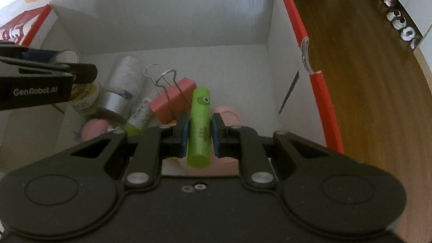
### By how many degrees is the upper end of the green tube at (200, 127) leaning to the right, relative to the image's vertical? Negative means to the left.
4

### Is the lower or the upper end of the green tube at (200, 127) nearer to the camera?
lower

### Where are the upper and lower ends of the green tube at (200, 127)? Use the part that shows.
(203, 87) and (198, 168)

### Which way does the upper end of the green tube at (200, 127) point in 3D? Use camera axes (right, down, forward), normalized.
x=0.00, y=-0.77, z=0.63

